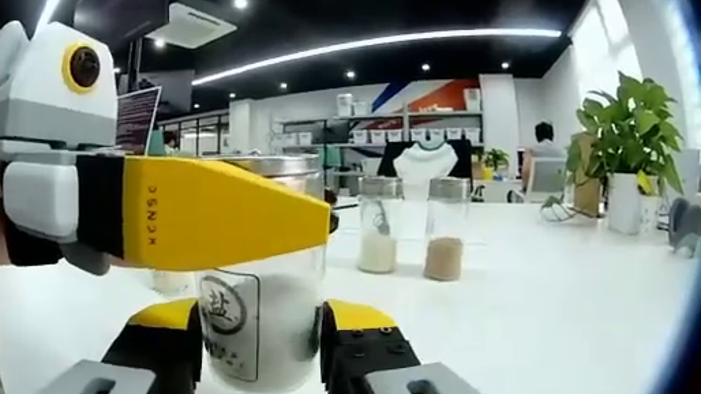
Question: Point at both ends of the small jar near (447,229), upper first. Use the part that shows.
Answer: (449,177) and (440,280)

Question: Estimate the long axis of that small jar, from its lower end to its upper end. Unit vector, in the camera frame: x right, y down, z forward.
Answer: [0.00, -0.99, -0.11]

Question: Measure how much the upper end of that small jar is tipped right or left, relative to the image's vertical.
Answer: 5° right

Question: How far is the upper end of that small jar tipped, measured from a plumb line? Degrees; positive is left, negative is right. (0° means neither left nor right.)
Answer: 1

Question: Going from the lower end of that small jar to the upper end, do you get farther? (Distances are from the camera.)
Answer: No

